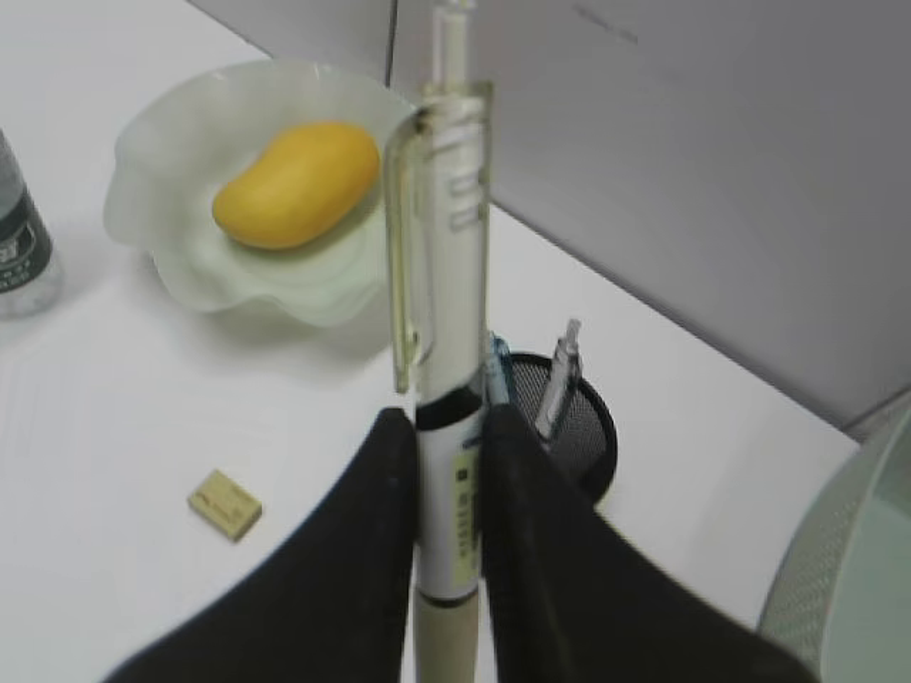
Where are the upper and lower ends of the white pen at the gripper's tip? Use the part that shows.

(440,2) and (449,682)

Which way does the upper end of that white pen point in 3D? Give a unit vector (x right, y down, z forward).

[-0.01, -0.96, -0.29]

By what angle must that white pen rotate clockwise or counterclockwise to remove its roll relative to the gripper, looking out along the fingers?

Turn it clockwise by 1°

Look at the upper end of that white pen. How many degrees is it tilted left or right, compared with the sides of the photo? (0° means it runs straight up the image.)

Left by 1°

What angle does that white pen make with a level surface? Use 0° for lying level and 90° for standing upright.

48°

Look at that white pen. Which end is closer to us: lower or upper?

Upper

